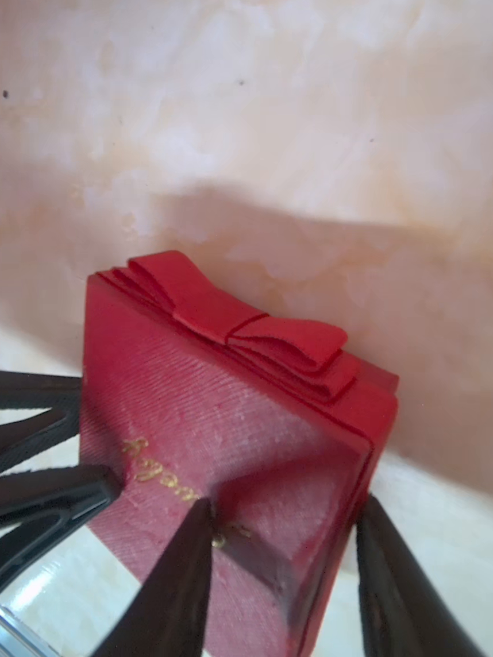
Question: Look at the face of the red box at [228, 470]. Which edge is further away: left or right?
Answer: the left edge

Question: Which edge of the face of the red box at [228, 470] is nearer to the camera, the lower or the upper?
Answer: the upper edge

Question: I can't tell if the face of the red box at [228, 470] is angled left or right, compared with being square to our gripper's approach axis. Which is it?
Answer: left

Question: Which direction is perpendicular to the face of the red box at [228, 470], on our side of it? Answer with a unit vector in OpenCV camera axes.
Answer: (-0.54, 0.22, -0.81)

